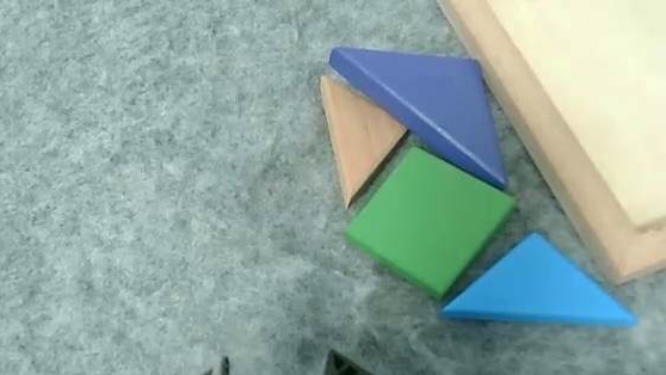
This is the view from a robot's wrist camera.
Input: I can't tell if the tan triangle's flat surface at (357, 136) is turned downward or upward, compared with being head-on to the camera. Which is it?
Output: up
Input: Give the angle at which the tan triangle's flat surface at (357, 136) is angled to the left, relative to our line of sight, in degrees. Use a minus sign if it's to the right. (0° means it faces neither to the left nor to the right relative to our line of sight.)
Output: 1
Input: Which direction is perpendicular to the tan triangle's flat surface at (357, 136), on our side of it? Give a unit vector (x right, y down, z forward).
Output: [-0.05, -0.39, -0.92]
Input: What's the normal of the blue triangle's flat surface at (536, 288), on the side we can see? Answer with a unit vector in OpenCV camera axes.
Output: [-0.07, -0.43, -0.90]
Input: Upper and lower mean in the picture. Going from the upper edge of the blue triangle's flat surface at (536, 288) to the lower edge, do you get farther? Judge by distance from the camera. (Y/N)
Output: N
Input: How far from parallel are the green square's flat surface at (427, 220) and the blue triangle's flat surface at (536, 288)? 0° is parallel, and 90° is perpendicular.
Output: 2 deg
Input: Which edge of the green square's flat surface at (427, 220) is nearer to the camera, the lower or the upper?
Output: lower
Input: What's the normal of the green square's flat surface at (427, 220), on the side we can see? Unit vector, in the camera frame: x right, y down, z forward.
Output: [-0.10, -0.42, -0.90]
